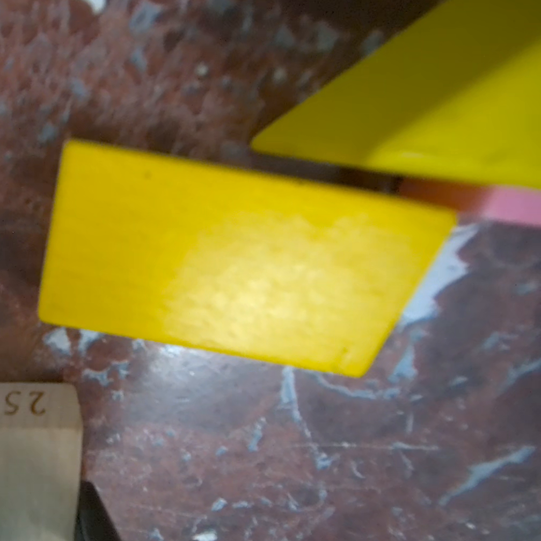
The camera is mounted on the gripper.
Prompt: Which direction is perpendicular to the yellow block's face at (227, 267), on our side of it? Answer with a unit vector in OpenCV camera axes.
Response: (0.46, 0.37, -0.81)

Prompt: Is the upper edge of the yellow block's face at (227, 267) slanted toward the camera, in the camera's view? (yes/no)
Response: yes

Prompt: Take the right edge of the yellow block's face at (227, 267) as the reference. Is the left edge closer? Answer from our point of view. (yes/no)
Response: yes

